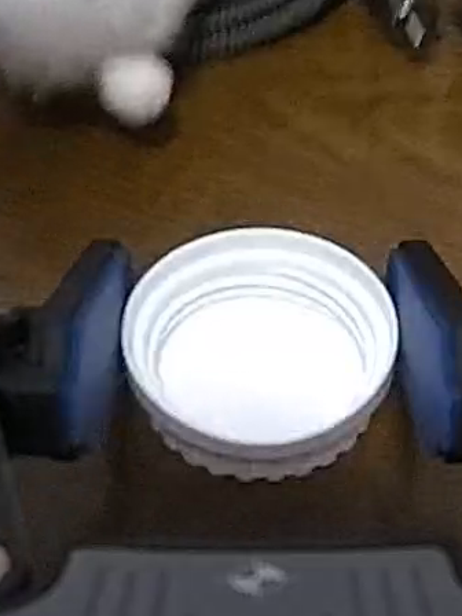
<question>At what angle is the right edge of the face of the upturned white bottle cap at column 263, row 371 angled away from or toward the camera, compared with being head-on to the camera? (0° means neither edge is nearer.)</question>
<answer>Toward by 2°.</answer>
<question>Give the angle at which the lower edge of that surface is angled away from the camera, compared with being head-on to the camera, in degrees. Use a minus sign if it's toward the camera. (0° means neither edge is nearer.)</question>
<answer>-22</answer>
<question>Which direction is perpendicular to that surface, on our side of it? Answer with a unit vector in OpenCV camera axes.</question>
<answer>(-0.06, -0.43, -0.90)</answer>
